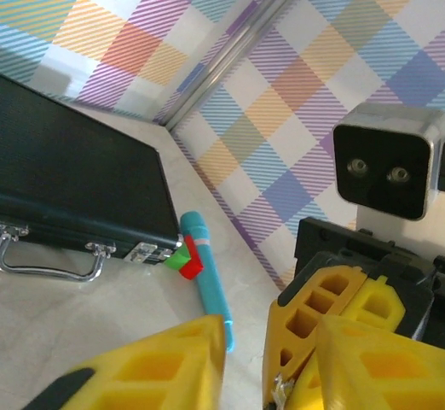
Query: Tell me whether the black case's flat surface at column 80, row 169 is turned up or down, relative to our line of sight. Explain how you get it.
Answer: Normal (right, down, forward): [0.67, -0.60, -0.43]
Result: Up
